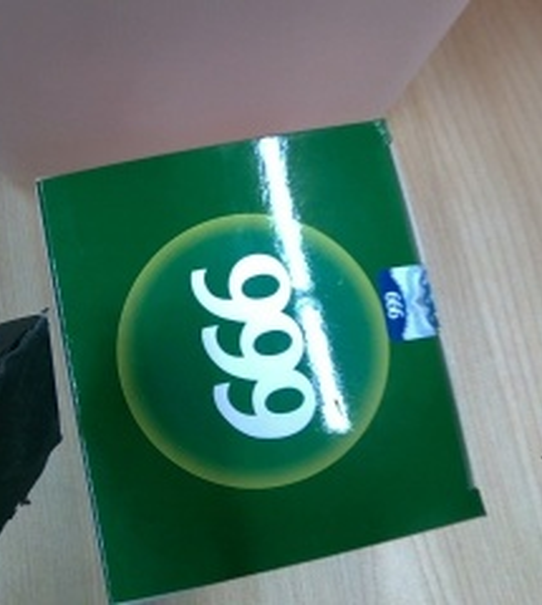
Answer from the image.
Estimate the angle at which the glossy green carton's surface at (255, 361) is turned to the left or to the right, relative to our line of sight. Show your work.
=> Normal (right, down, forward): (0.06, -0.15, -0.99)
Result: 2 degrees to the right.
